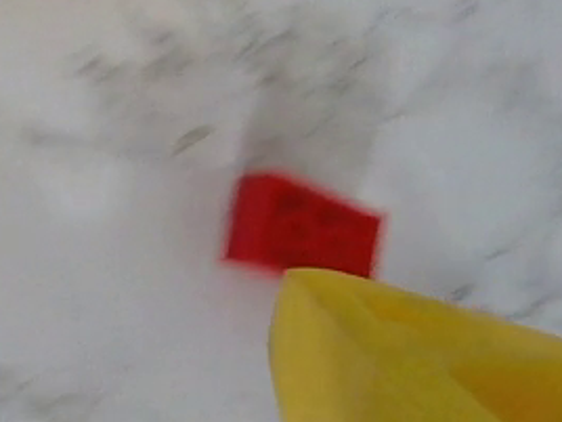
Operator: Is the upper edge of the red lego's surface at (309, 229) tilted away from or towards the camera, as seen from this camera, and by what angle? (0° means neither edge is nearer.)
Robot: towards the camera by 2°
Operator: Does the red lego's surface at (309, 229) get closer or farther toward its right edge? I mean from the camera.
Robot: farther
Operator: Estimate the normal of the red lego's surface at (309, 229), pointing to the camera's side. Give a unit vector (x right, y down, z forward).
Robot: [0.60, 0.01, -0.80]
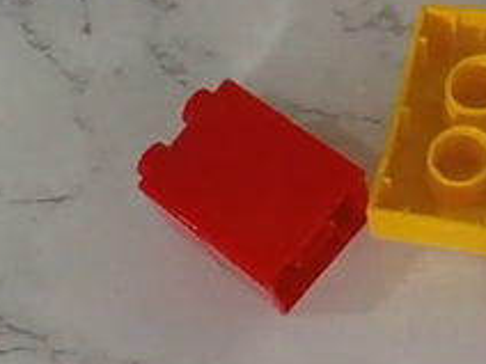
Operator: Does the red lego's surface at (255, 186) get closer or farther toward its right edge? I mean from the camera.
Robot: closer
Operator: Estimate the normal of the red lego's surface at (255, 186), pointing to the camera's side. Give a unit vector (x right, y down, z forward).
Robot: [-0.18, -0.34, -0.92]
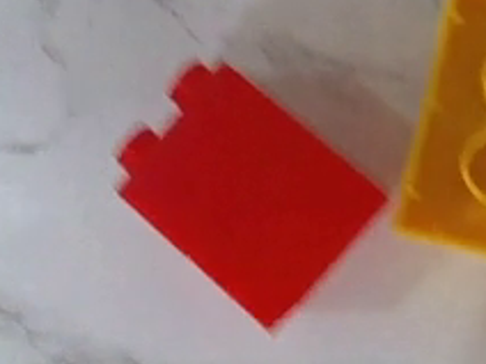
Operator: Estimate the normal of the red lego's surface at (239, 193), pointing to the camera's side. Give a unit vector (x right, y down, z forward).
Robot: [-0.19, -0.02, -0.98]
